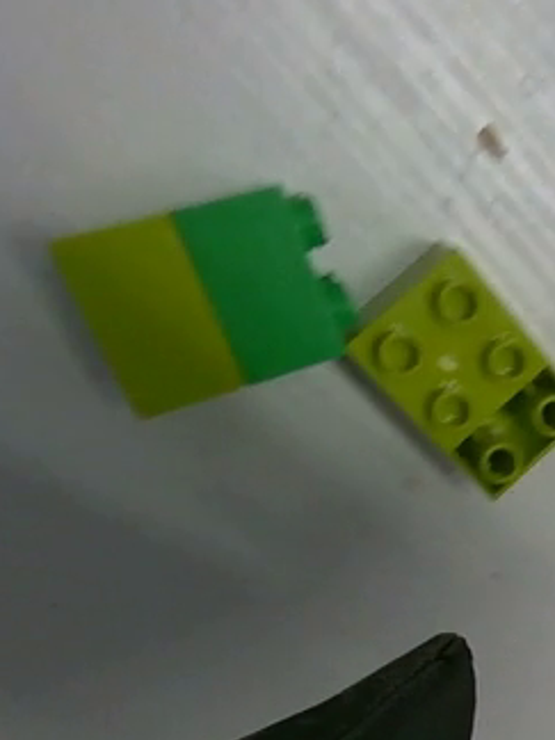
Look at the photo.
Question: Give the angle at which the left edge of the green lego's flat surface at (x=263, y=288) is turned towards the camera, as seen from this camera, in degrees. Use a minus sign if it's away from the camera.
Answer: 3

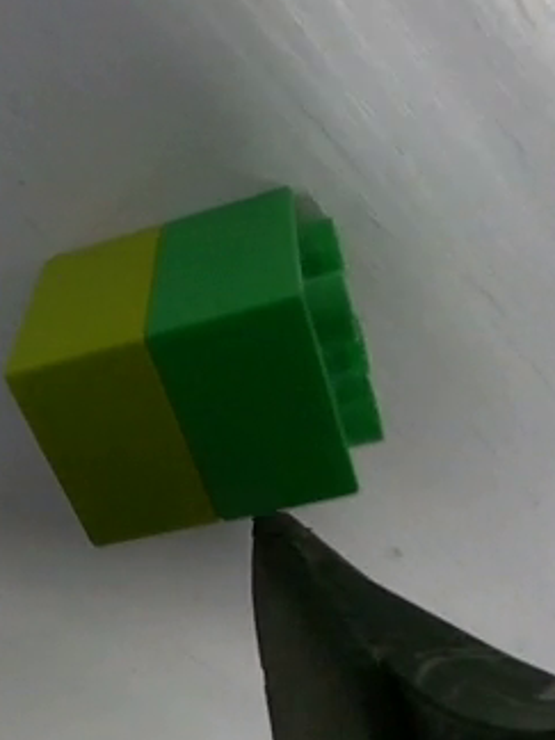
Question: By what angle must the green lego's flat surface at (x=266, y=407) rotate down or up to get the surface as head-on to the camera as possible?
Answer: Turn it up by 35 deg.

